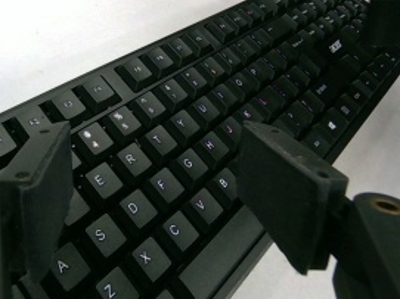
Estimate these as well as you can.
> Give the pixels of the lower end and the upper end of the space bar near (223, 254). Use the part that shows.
(188, 292) and (256, 216)
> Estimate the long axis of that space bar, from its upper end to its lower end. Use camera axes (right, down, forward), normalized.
x=-0.61, y=0.48, z=-0.64
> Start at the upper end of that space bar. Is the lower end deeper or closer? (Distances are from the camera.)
Closer.
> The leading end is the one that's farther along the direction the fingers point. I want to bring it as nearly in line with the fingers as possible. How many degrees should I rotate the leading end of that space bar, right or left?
Turn it 49° left.
